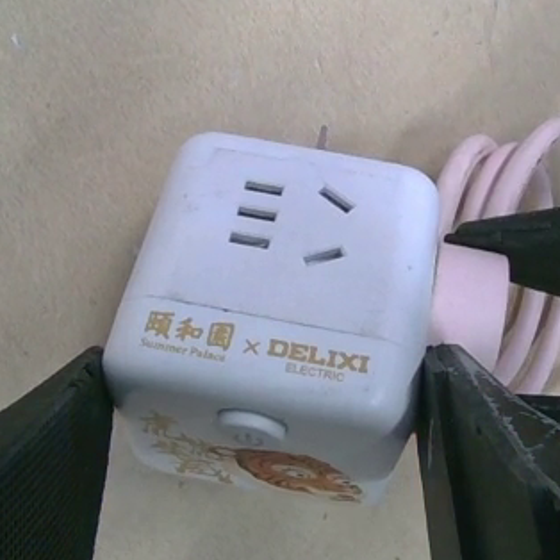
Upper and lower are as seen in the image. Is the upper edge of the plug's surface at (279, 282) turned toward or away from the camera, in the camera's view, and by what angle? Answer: 32 degrees away.
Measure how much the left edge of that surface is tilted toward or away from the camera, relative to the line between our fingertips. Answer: 1 degree toward.
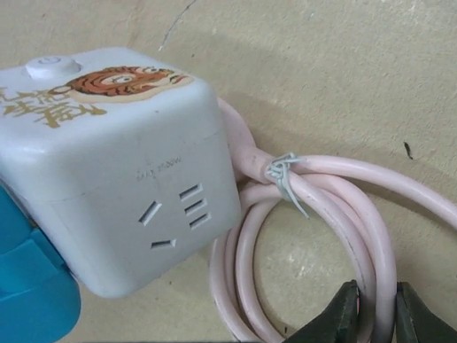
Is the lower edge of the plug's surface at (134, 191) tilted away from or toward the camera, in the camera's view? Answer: Away.
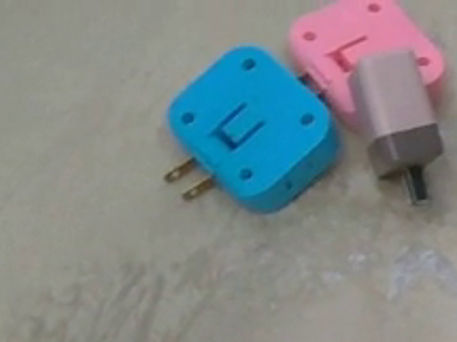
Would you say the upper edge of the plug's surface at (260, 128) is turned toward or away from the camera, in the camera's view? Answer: Away.
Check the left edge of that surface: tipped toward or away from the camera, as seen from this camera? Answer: Away.
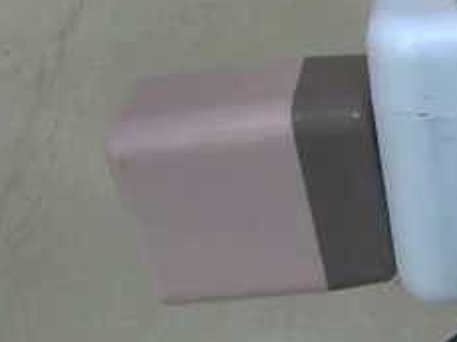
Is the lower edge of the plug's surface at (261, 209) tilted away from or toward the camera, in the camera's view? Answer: Away.
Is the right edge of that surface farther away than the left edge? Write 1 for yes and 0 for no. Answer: 0
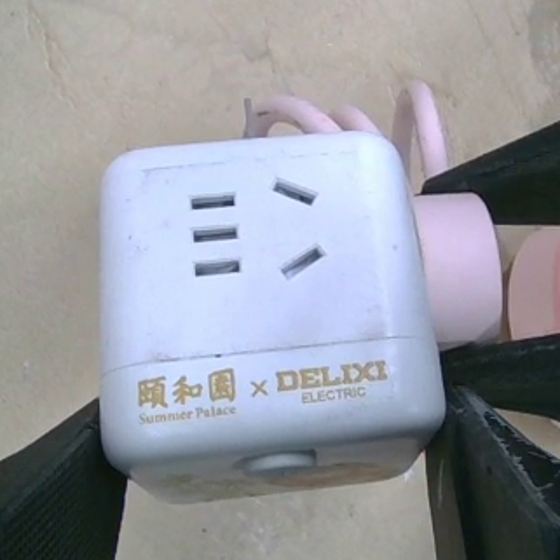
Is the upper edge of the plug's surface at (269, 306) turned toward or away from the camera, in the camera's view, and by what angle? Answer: 22 degrees away.
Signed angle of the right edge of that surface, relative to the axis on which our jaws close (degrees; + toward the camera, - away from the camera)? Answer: -2
